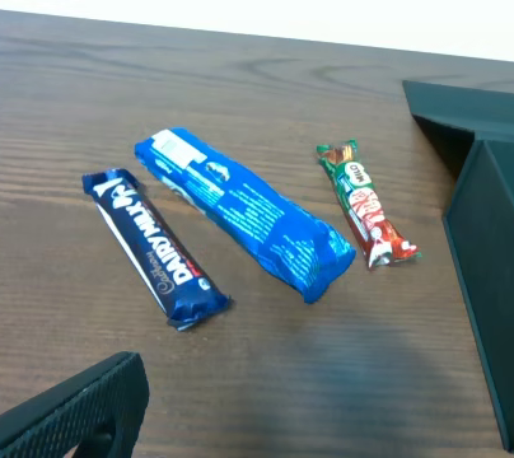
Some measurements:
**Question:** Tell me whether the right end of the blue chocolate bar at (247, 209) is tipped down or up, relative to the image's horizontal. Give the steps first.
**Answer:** Ends: right (338, 279); left (147, 131)
Result: down

